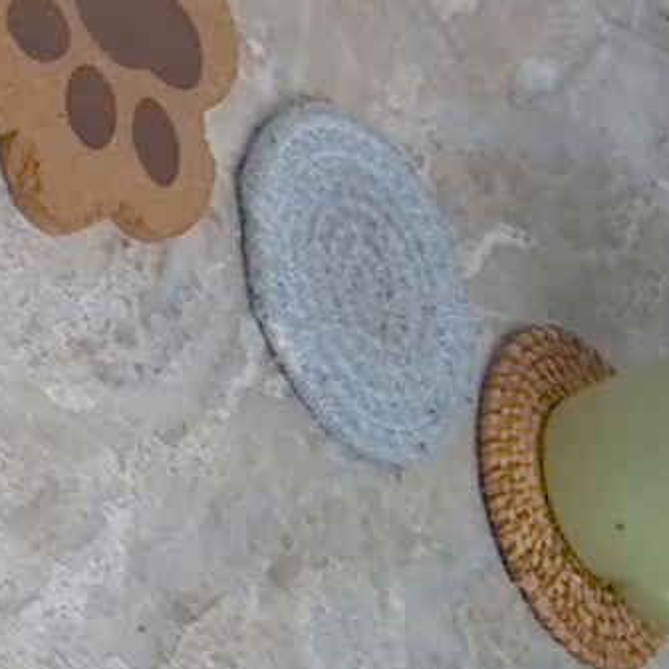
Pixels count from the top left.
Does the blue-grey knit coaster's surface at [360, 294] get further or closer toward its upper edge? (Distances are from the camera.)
Further.
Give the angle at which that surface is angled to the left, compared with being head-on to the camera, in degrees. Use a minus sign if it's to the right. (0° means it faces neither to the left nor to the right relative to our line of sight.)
-59
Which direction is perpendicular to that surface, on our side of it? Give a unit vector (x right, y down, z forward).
[0.83, -0.21, -0.51]
